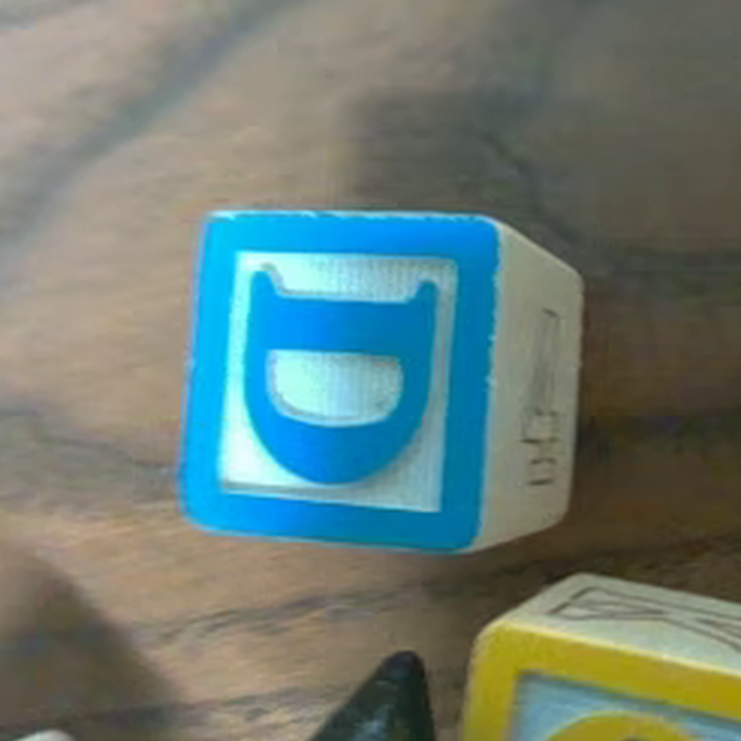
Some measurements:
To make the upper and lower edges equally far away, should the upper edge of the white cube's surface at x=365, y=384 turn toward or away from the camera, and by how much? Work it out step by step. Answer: Normal (right, down, forward): x=-0.44, y=-0.07, z=-0.90
Result: Turn it toward the camera by 3°.
